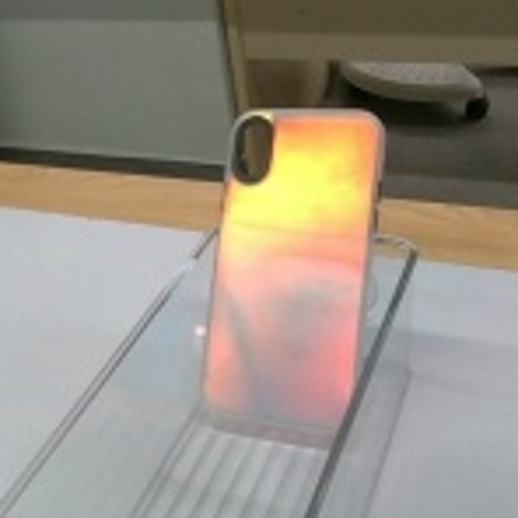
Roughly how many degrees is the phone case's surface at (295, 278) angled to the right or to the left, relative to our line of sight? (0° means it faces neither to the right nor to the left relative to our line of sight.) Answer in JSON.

{"direction": "left", "degrees": 15}

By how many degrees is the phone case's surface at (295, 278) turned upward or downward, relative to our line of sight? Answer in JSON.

{"direction": "up", "degrees": 4}

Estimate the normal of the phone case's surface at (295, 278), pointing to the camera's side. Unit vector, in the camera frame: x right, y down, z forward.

(-0.31, -0.10, -0.95)

